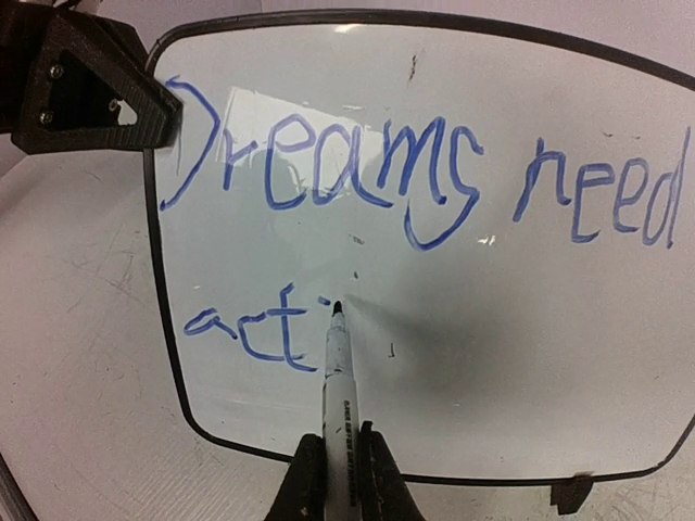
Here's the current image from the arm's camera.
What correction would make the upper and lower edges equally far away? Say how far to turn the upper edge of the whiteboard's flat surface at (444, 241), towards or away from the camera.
turn it away from the camera by 17 degrees

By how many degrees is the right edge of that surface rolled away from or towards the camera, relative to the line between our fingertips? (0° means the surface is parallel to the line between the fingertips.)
towards the camera by 10 degrees

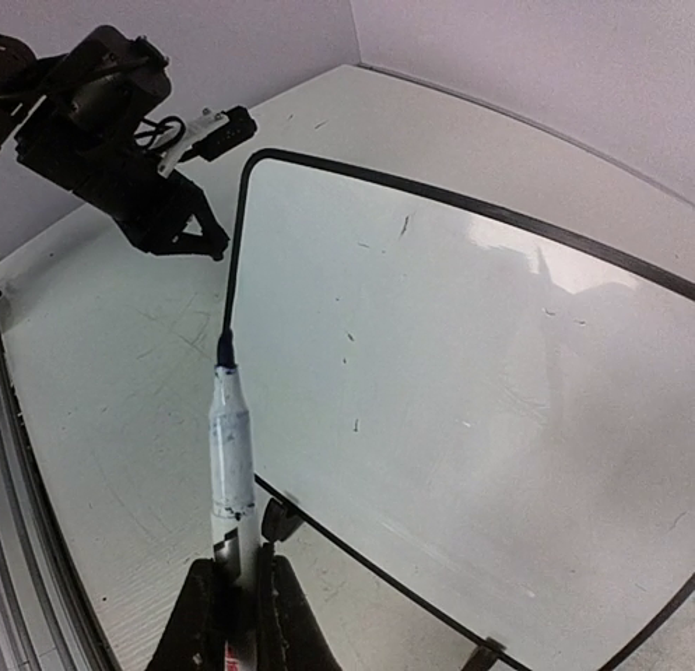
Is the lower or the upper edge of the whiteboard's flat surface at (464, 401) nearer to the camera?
the upper edge

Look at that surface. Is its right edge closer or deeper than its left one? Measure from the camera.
closer

